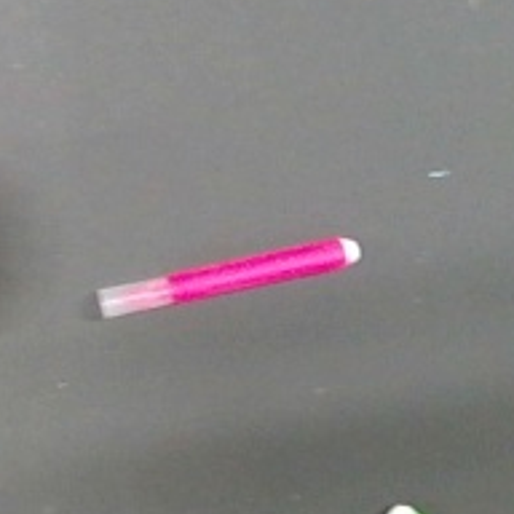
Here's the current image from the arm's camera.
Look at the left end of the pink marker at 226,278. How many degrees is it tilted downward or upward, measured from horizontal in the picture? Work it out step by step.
Ends: left 99,305; right 360,249
Result: downward by 12°
